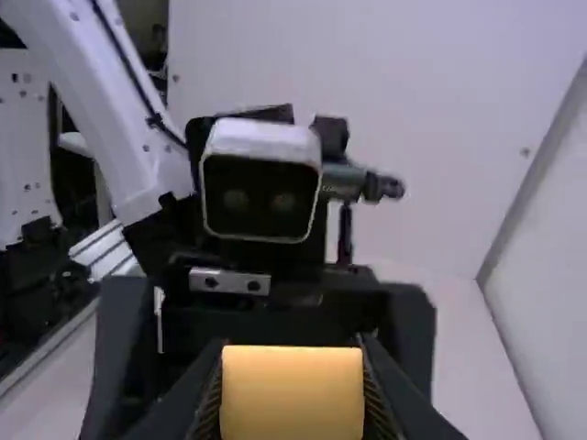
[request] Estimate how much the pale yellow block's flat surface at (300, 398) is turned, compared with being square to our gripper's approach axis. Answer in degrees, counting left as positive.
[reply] -6
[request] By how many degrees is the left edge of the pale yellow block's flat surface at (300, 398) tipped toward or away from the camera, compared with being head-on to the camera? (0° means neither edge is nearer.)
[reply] toward the camera by 5 degrees
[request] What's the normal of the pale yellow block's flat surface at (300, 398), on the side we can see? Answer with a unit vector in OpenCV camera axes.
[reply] x=0.07, y=-0.12, z=-0.99
